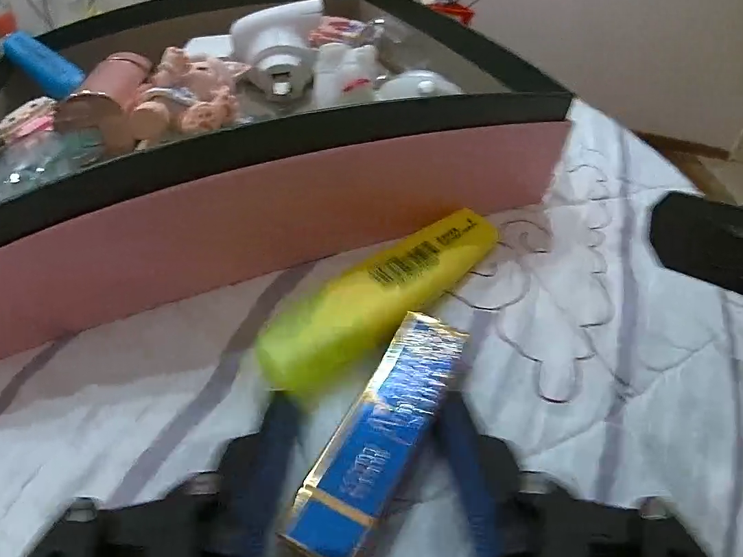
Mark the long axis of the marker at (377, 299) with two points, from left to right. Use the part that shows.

(265, 379) and (488, 218)

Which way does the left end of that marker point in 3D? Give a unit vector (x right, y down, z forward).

(-0.71, 0.49, -0.50)

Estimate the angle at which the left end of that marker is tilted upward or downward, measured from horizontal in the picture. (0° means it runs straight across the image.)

Downward by 36°

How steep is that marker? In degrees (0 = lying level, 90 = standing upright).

1°

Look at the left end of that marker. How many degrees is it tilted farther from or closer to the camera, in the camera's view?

Closer to the camera by 33°

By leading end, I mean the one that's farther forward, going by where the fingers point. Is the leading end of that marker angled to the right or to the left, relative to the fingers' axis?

To the right

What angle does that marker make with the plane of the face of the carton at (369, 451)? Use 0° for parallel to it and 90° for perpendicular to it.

1°

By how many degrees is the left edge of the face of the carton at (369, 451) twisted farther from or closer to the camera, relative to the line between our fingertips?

Closer to the camera by 5°

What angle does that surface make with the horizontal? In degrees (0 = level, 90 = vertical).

3°

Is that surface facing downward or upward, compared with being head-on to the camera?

Upward

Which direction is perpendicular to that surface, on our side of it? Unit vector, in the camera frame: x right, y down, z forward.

(0.12, -0.60, -0.79)

